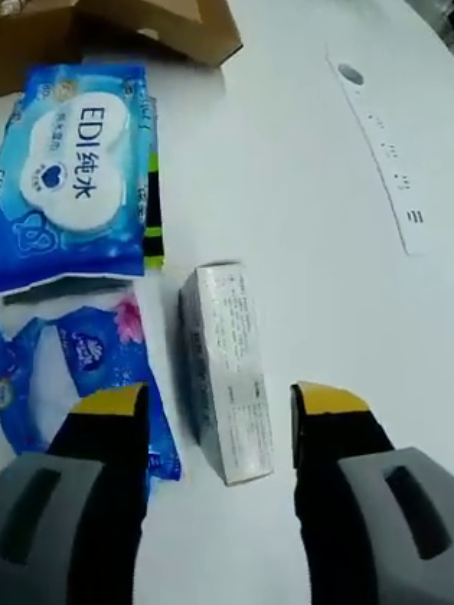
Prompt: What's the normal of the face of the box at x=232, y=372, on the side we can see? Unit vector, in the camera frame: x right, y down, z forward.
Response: [0.28, -0.13, -0.95]

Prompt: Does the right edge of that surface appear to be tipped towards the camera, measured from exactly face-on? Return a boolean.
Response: False

